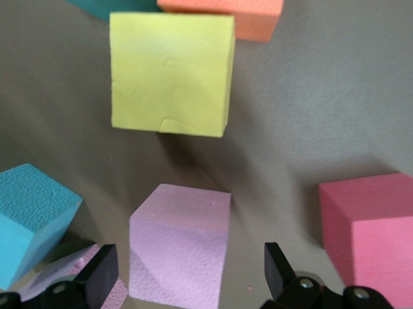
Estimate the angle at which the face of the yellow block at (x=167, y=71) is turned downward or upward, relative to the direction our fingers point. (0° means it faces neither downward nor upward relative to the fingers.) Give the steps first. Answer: Normal (right, down, forward): [-0.14, 0.24, -0.96]
Fingers: [0.00, -0.11, 0.99]
Result: down by 7 deg
